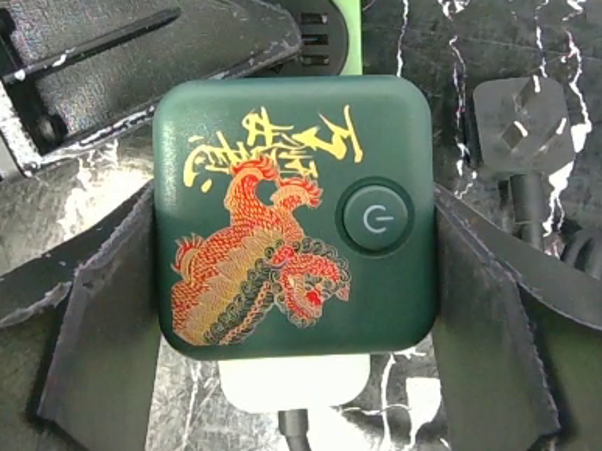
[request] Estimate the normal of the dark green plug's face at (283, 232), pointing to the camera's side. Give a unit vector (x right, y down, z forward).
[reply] x=0.04, y=0.19, z=-0.98
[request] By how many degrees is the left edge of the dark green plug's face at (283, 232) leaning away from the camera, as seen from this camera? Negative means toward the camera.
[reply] 0
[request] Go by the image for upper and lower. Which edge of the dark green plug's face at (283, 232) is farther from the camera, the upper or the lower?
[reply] lower
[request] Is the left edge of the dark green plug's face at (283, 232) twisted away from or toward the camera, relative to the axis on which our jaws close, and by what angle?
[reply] toward by 2 degrees
